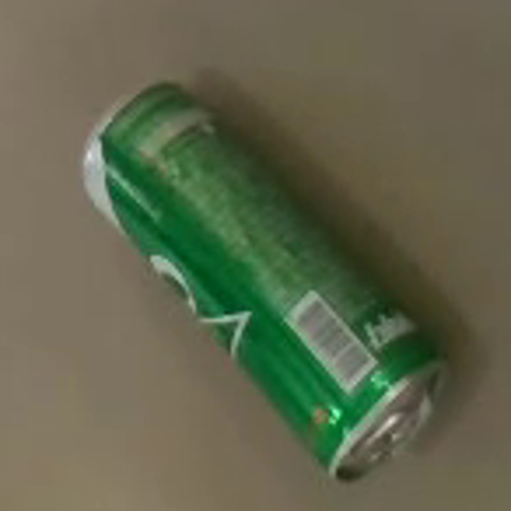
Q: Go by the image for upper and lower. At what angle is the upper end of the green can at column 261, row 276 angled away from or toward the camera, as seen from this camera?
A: Away by 23 deg
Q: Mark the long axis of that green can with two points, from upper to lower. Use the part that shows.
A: column 104, row 119 and column 406, row 444
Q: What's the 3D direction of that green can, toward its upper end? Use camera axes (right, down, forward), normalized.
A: x=-0.66, y=-0.64, z=0.39
